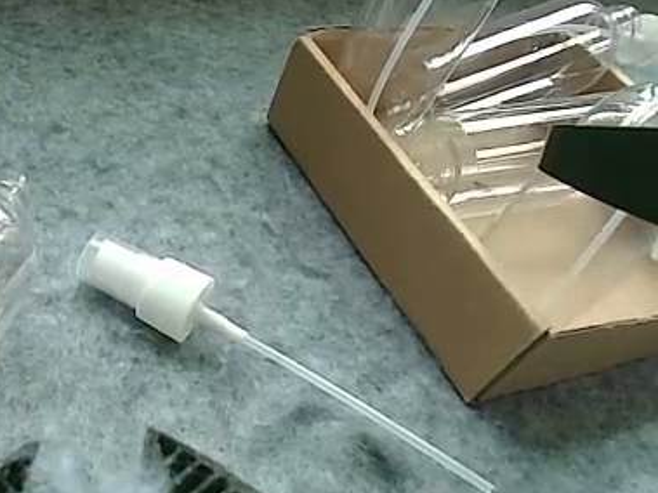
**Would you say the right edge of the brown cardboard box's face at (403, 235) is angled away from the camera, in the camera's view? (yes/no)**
no

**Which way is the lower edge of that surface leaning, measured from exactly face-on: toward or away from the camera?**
away

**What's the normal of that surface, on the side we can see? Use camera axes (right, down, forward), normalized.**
[-0.78, 0.12, -0.61]

